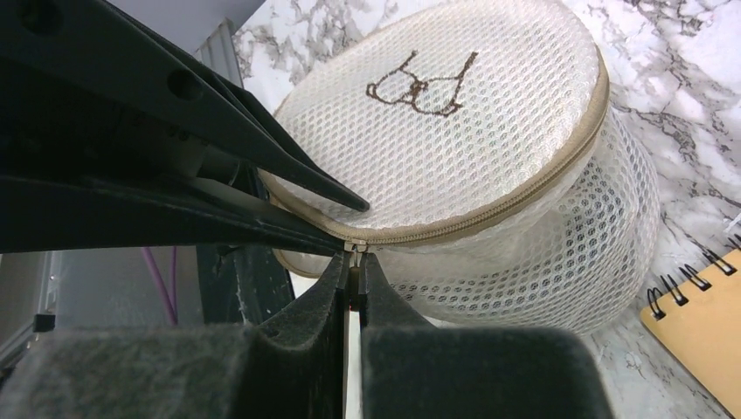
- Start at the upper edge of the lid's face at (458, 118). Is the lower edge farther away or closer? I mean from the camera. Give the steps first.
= Normal (right, down, forward): x=-0.38, y=-0.46, z=-0.80
Result: closer
